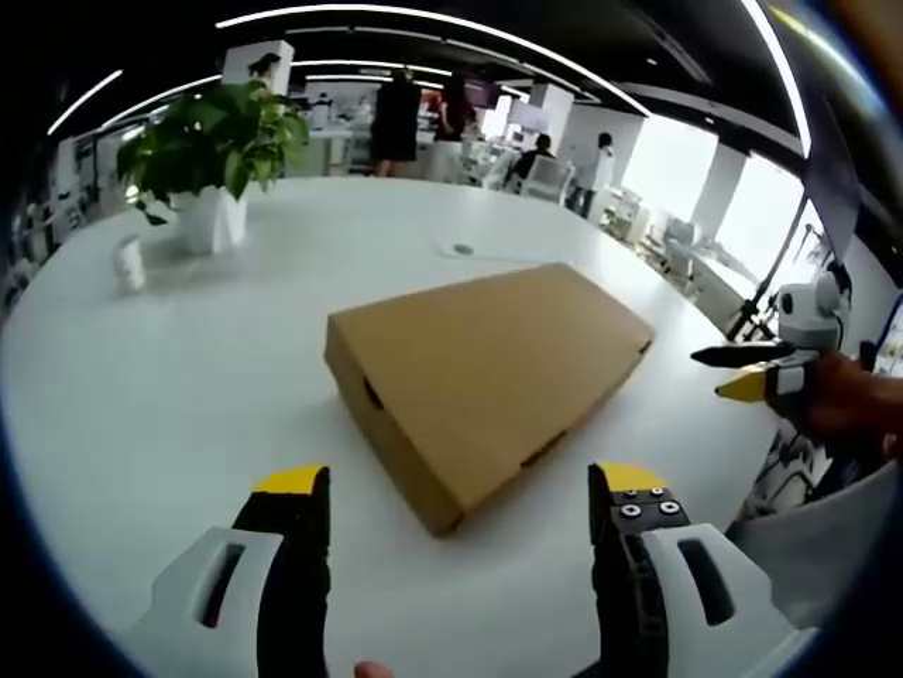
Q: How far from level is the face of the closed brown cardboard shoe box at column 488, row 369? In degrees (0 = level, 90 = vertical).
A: 1 degree
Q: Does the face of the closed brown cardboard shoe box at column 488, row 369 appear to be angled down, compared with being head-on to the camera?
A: No
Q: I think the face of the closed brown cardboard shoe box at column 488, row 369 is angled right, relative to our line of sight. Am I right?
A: Yes
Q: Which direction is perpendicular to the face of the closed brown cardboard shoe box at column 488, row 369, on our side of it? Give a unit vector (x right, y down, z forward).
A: [0.19, -0.73, -0.65]
